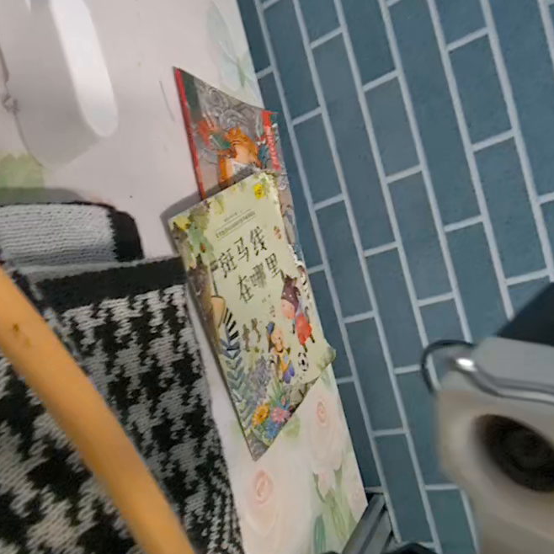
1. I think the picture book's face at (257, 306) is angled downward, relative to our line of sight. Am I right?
No.
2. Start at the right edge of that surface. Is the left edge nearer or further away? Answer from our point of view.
Nearer.
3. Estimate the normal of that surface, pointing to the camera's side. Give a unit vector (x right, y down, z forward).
x=0.87, y=-0.20, z=-0.45
